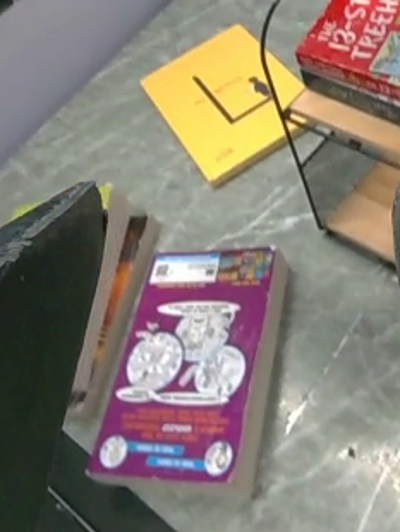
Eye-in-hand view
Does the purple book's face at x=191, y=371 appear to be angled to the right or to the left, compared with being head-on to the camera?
Left.

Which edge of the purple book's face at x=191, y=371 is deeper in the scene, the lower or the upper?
Upper.

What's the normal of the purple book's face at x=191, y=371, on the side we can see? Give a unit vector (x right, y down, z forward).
[-0.41, -0.51, -0.75]

